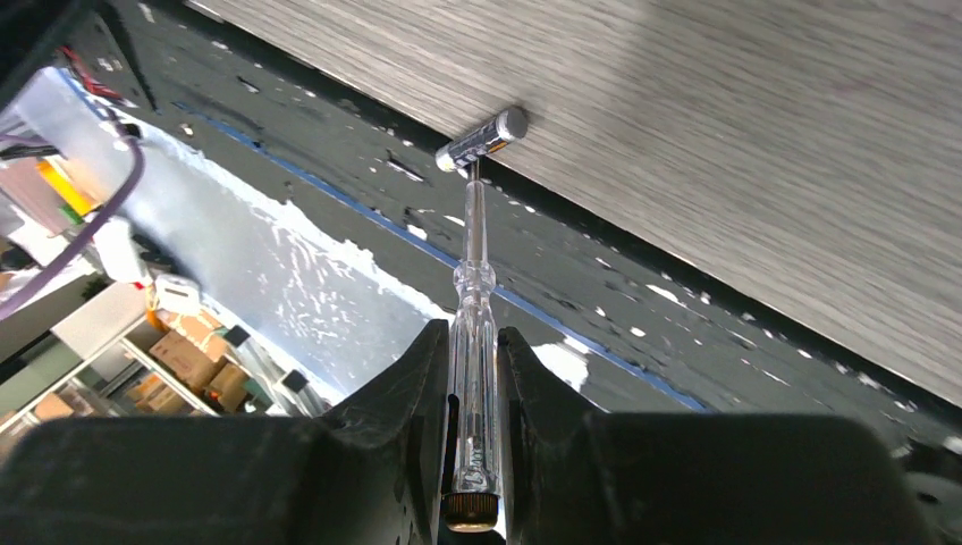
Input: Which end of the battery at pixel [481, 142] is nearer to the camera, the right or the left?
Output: The right end
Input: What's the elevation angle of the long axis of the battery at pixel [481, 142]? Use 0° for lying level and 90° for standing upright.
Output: 3 degrees
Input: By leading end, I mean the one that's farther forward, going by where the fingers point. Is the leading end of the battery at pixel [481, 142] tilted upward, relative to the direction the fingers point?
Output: No
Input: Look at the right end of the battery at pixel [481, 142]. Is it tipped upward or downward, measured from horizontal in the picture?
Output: Upward
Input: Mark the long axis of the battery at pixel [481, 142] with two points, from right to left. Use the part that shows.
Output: [526, 117] and [438, 166]
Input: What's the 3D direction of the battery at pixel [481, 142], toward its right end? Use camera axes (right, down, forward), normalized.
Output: (0.57, -0.10, -0.82)
